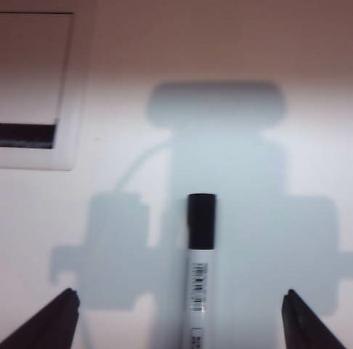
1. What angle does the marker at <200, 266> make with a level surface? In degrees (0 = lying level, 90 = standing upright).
3°
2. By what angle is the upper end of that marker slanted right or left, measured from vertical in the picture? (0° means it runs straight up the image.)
right by 2°
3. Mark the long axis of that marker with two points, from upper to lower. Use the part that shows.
<202, 193> and <198, 348>
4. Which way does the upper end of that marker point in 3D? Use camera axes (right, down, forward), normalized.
(0.04, -0.99, 0.10)
